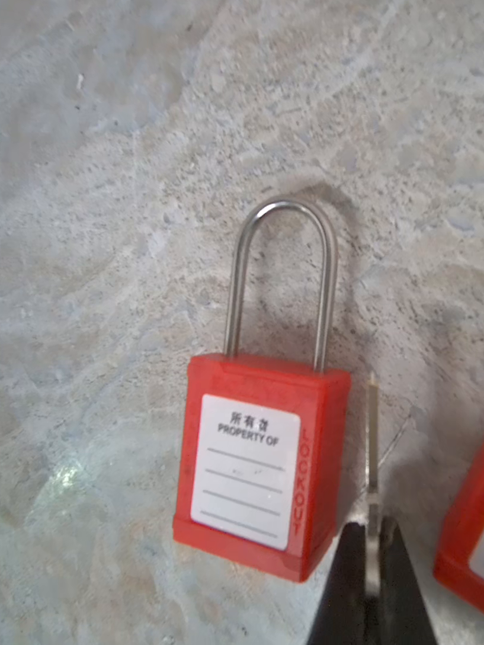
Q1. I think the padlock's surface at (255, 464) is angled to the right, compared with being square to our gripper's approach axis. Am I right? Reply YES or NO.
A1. NO

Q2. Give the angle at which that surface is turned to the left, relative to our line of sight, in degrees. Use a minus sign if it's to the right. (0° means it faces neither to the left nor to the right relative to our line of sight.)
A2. 32

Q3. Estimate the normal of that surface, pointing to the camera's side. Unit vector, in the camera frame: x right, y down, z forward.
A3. x=-0.54, y=0.03, z=-0.84

